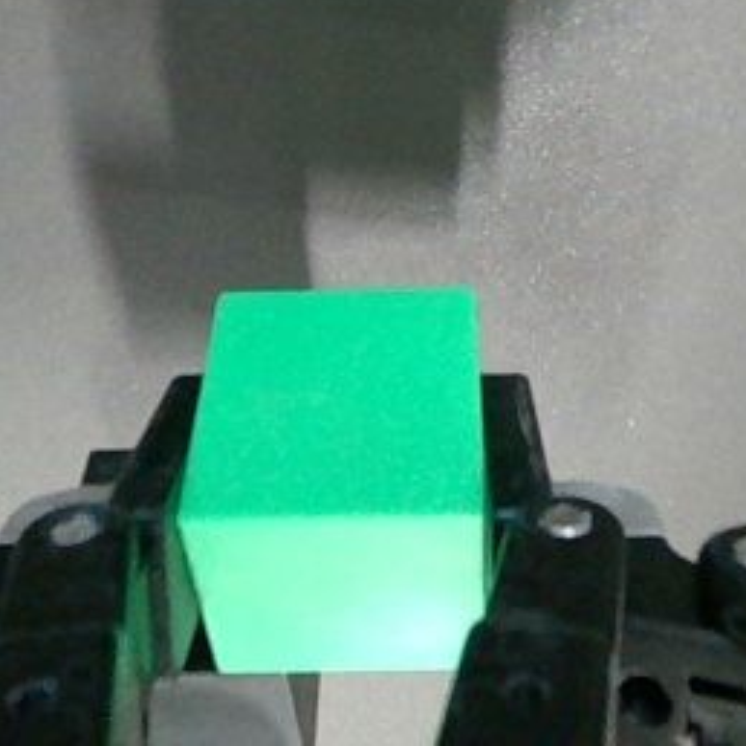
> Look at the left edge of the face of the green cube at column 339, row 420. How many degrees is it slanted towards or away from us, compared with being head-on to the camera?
Away by 4 deg.
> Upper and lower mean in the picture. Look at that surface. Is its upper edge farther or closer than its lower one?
Farther.
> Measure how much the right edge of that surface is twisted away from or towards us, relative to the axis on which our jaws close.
Away by 1 deg.
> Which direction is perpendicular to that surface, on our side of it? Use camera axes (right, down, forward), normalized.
[-0.04, -0.65, -0.76]
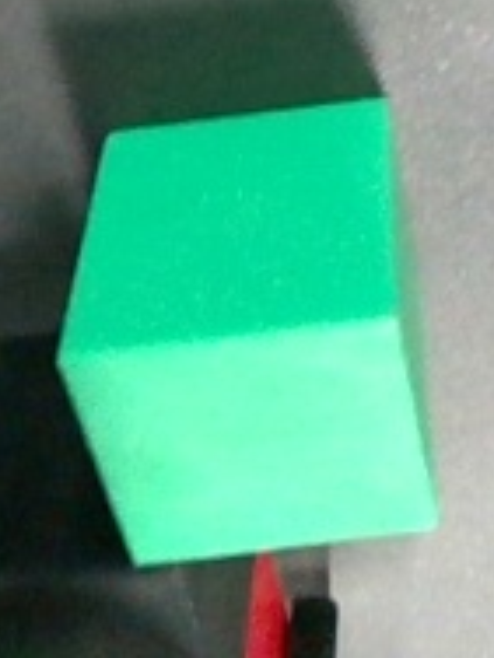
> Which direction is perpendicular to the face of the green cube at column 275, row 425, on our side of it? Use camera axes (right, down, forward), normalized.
[-0.03, 0.68, -0.73]
